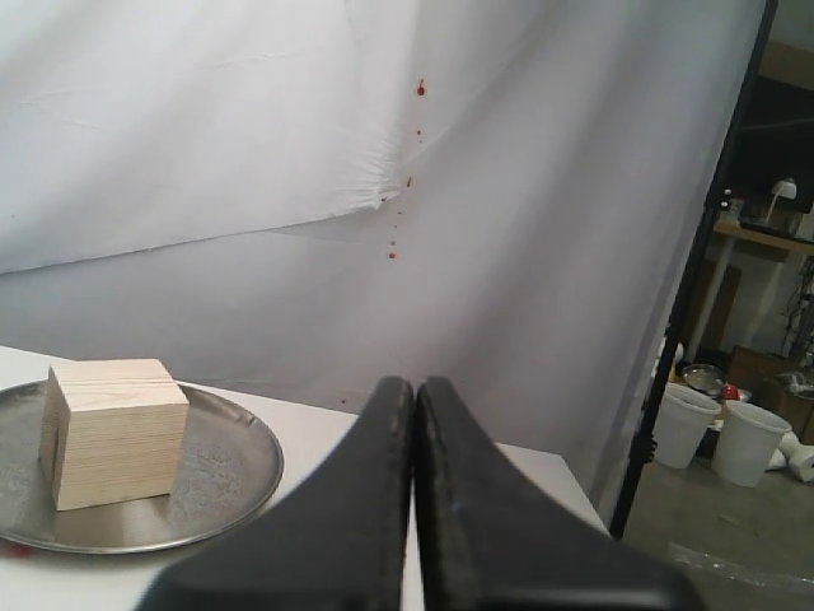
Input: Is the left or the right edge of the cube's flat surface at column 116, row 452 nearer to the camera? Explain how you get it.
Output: Normal (right, down, forward): (0.60, 0.36, -0.72)
Result: The left edge
